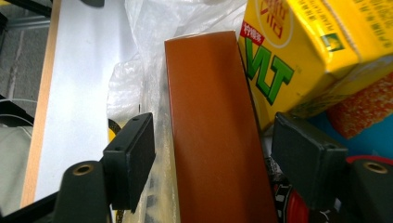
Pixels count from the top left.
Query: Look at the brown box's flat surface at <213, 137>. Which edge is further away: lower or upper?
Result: upper
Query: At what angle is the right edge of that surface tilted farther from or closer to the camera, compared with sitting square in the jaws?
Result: closer by 3 degrees
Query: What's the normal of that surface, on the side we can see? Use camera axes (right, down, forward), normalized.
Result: [-0.04, -0.32, -0.95]
